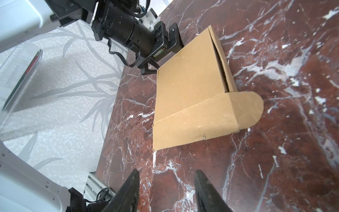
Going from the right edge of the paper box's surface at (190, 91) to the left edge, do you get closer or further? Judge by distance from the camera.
Further

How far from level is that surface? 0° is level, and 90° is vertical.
4 degrees

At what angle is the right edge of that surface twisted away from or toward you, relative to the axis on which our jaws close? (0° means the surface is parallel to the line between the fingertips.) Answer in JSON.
{"direction": "toward", "degrees": 45}

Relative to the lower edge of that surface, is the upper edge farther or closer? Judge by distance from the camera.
Farther

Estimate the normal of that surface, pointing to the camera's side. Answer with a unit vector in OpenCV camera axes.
(-0.67, -0.39, -0.63)

